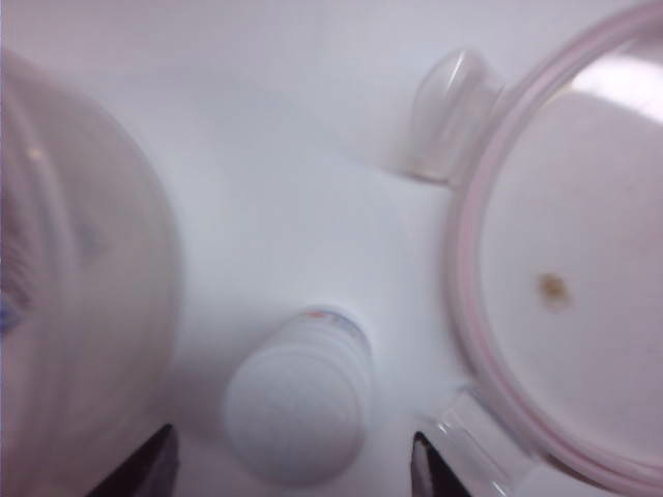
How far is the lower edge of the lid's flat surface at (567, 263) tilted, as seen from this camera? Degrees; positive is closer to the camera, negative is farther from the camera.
-6
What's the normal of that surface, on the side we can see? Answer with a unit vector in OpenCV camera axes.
(-0.11, 0.07, -0.99)
